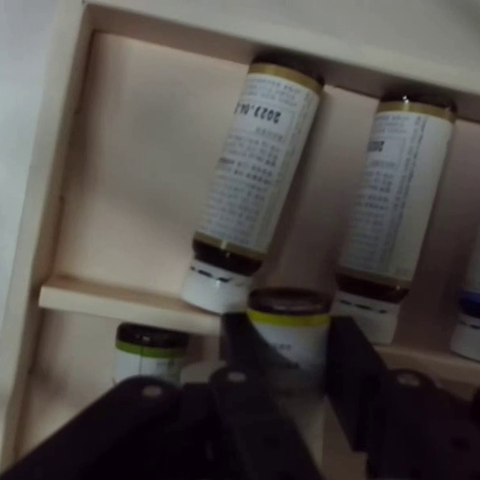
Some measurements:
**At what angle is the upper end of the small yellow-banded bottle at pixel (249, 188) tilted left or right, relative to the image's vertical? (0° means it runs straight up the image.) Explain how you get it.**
Ends: upper (293, 57); lower (208, 309)
Result: 19° right

